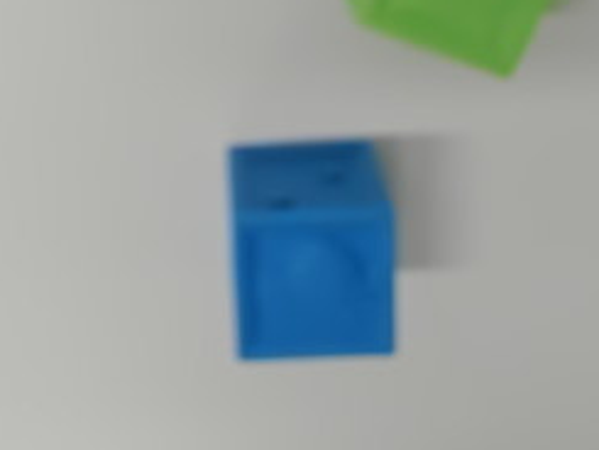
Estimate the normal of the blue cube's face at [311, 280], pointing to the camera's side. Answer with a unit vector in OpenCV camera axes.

[0.08, 0.47, -0.88]

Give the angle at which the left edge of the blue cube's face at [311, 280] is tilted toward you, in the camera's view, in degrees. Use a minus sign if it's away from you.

6

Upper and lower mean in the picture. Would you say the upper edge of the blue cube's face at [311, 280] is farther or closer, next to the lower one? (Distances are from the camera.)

Closer.

